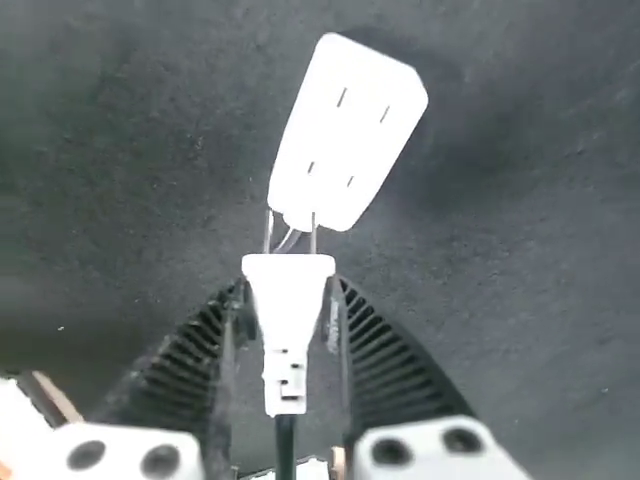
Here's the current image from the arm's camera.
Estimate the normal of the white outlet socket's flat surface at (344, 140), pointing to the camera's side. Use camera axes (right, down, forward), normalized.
x=-0.07, y=0.58, z=-0.81

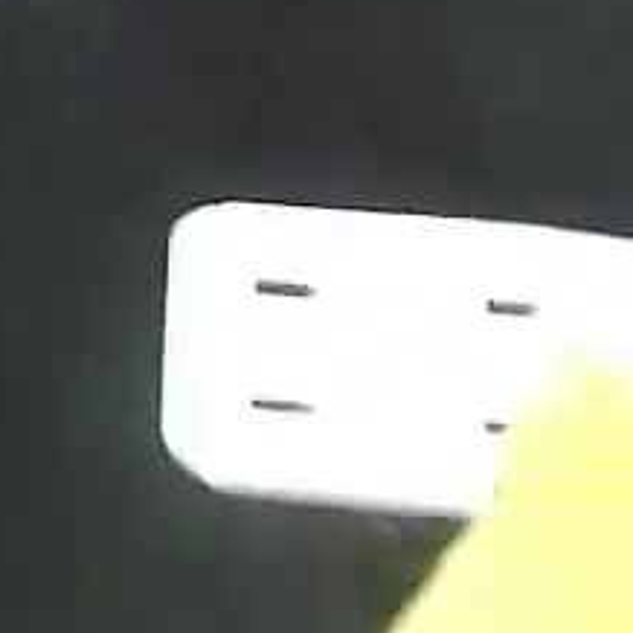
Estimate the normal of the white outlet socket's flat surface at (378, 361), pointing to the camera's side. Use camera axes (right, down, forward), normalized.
x=0.25, y=0.04, z=-0.97

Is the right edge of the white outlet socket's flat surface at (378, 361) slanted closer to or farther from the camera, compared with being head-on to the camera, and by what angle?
17 degrees farther

